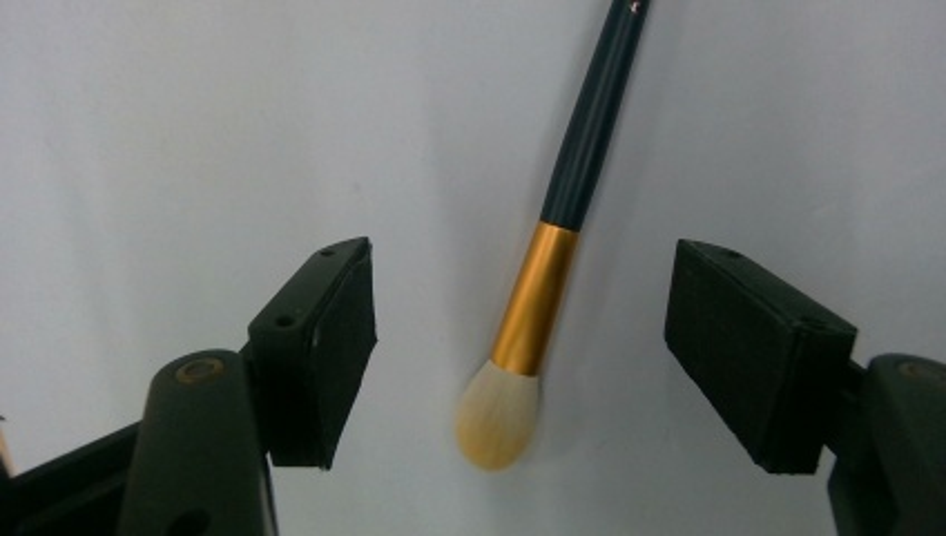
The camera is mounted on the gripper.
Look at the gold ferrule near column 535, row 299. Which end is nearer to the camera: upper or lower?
Upper.
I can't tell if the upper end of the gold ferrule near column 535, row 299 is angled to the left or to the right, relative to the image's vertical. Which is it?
Right.
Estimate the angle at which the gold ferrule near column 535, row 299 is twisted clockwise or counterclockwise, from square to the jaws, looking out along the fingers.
CW by 18 degrees.
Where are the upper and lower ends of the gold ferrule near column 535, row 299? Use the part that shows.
column 560, row 227 and column 509, row 370
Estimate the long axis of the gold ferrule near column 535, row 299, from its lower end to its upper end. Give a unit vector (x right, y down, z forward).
(0.30, -0.93, -0.20)
